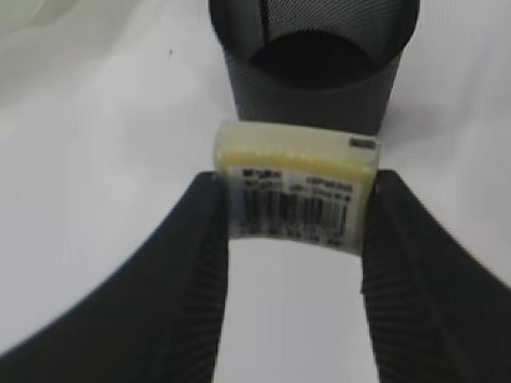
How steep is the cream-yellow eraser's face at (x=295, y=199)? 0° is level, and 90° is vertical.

61°

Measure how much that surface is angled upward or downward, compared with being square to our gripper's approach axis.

Down by 9°

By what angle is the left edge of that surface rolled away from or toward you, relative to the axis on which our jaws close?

Away by 8°

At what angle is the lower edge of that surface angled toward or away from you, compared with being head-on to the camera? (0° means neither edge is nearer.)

Away by 47°

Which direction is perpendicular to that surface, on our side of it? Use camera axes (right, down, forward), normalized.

[-0.17, 0.71, -0.68]

